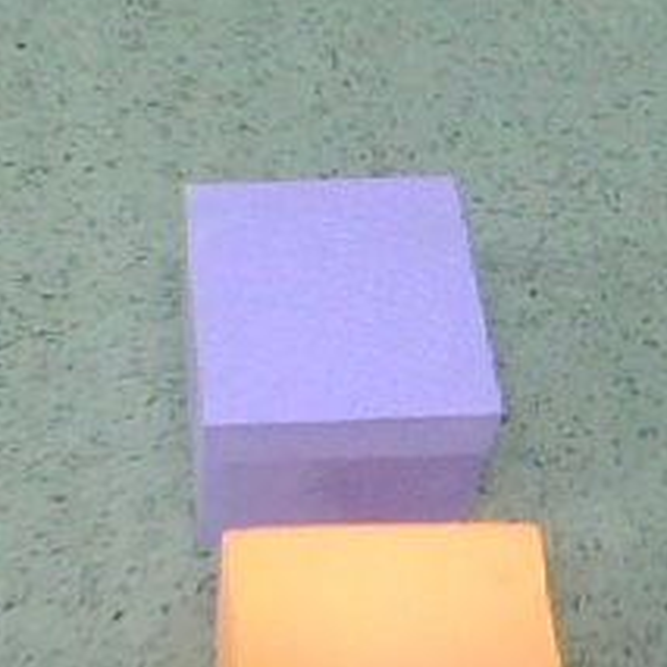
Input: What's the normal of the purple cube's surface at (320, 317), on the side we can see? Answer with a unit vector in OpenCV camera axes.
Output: x=0.08, y=-0.52, z=-0.85
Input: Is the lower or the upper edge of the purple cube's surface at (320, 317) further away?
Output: The upper edge
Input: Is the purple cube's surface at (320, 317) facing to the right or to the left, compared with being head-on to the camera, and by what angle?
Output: To the right by 5 degrees
